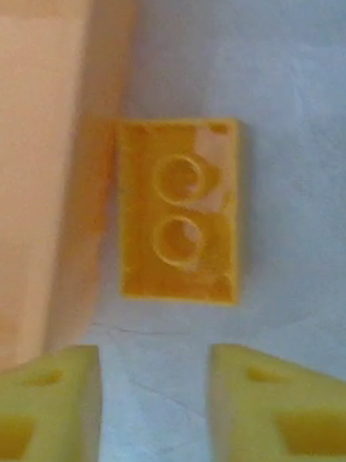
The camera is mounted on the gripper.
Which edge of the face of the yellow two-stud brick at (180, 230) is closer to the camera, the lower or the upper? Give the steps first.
Normal (right, down, forward): (-0.21, 0.17, -0.96)
Result: the upper edge

